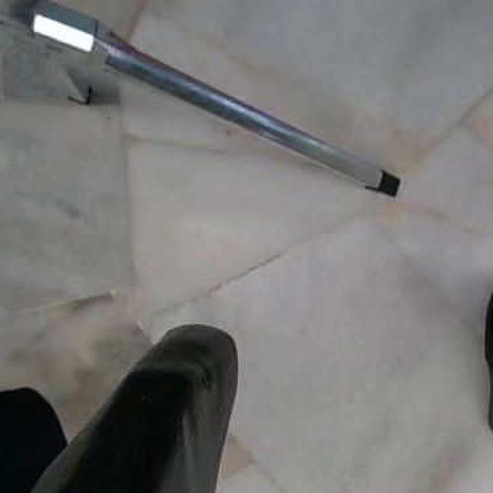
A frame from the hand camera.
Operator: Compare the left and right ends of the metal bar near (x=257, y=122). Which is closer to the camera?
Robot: left
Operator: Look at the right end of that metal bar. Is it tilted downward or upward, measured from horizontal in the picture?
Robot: down
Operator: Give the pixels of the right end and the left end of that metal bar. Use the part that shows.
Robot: (x=397, y=189) and (x=95, y=45)
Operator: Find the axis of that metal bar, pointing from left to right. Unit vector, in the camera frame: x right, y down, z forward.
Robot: (0.79, 0.20, 0.58)
